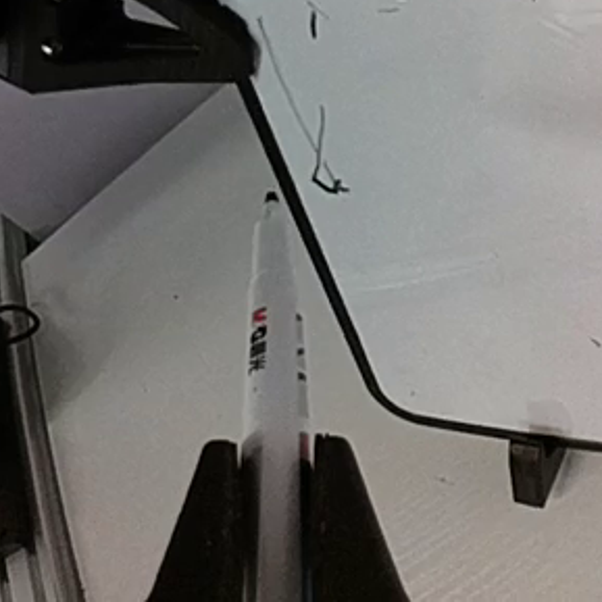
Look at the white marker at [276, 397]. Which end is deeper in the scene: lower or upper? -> Upper
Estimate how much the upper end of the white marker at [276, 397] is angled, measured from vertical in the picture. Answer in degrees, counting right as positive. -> 0
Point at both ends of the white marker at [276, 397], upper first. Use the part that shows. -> [277, 194] and [274, 601]
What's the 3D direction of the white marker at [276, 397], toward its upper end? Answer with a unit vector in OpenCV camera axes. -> [-0.02, -0.68, 0.74]
